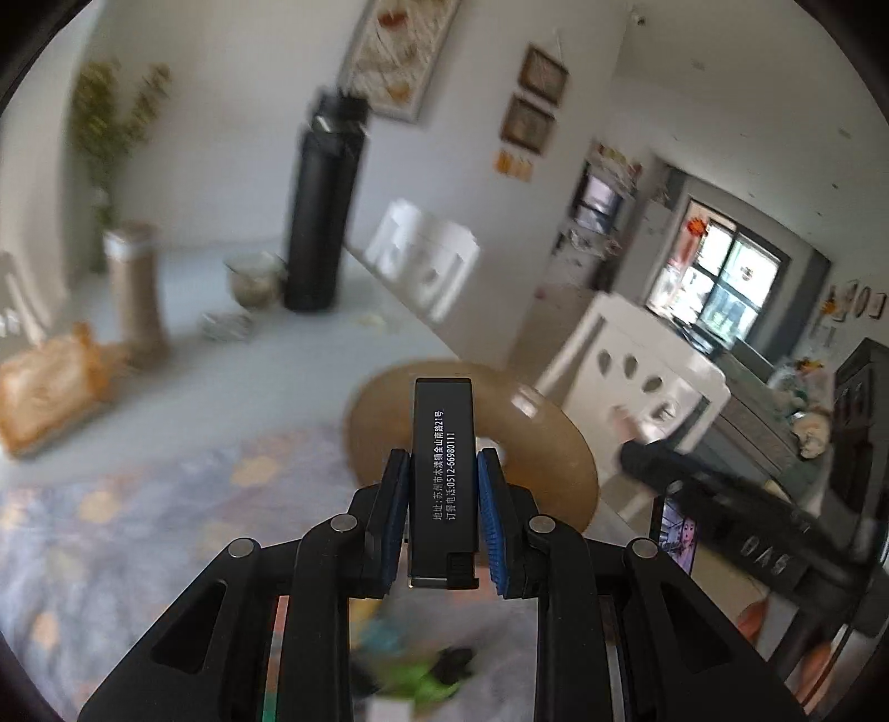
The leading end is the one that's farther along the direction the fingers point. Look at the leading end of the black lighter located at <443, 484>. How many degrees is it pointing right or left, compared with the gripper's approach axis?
right by 1 degree
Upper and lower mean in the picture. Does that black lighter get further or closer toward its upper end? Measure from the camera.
further
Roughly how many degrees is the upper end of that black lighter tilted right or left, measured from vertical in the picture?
0 degrees
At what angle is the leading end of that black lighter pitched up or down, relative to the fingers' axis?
up by 37 degrees
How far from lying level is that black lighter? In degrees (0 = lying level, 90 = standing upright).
17 degrees
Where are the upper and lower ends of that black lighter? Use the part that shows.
<443, 377> and <442, 589>
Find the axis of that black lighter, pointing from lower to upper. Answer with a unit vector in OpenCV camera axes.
[0.00, -0.77, 0.64]
